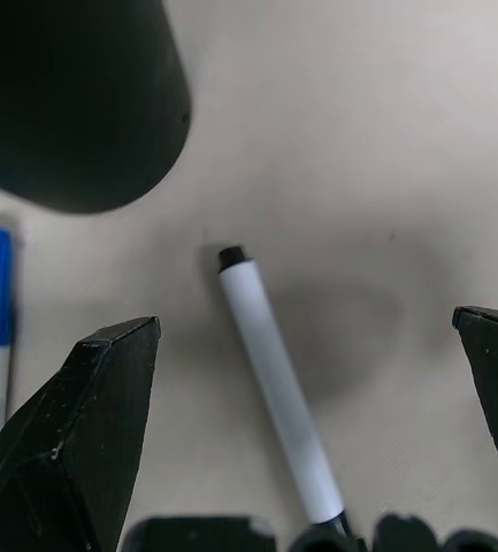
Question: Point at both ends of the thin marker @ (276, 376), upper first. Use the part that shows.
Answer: (230, 248) and (328, 521)

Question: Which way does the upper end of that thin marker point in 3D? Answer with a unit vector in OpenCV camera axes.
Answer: (-0.33, -0.93, 0.17)

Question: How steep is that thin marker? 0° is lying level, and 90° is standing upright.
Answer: 0 degrees.

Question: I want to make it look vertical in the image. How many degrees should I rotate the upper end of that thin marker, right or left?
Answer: Turn it 20 degrees right.

